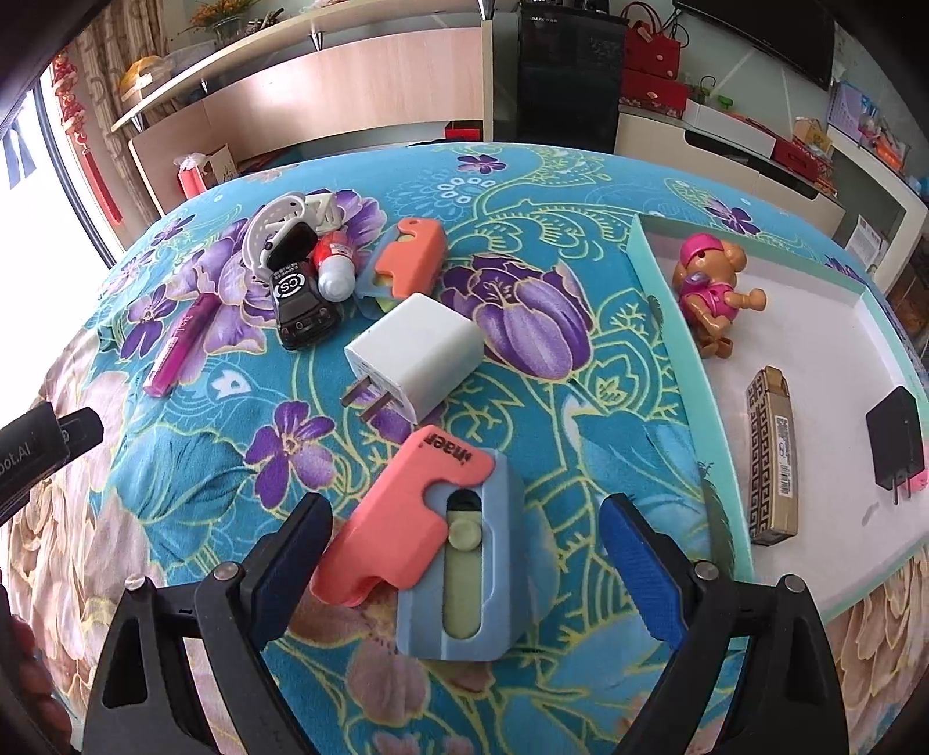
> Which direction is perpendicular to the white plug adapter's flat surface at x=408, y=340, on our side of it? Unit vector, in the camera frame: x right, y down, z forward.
[-0.04, -0.59, -0.81]
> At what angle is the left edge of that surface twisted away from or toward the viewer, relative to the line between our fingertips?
3 degrees away
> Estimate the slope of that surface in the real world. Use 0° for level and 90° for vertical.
1 degree
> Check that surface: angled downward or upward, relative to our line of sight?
up
